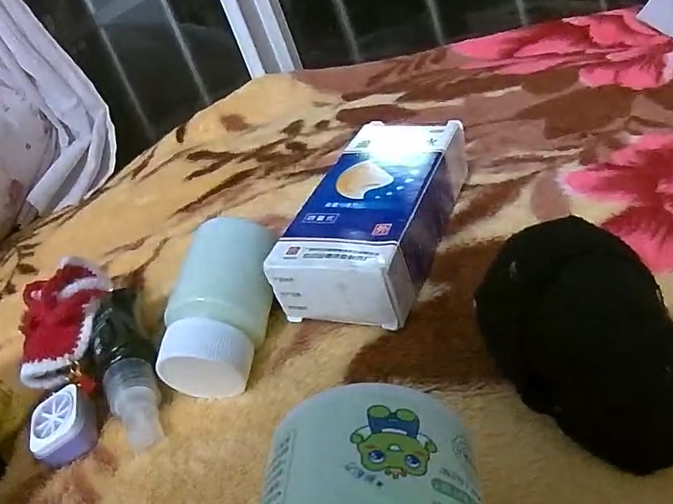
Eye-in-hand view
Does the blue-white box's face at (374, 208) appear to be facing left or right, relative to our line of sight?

left

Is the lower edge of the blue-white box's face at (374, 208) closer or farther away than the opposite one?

closer

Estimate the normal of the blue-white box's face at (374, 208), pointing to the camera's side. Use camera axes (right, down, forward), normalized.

[-0.26, -0.75, -0.61]

